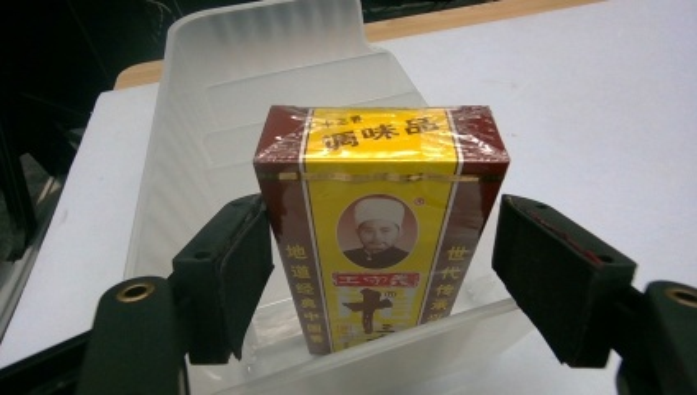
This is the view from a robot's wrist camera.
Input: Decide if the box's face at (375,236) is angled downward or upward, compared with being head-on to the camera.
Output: down
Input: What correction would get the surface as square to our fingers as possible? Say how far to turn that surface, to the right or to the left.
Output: turn it right by 1 deg
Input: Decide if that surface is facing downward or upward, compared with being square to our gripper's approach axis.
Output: down
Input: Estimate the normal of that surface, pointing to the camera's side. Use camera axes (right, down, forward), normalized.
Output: [-0.02, 0.66, -0.75]
